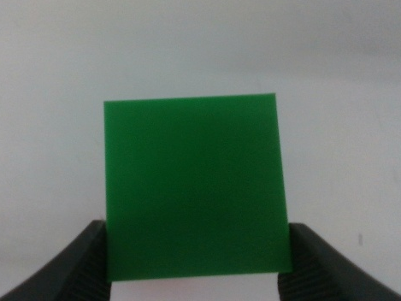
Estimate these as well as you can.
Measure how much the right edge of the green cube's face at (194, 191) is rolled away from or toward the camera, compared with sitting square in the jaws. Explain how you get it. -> Normal (right, down, forward): [0.02, -0.15, -0.99]
Line between the fingertips: [1.00, 0.01, 0.07]
Result: 3 deg toward the camera
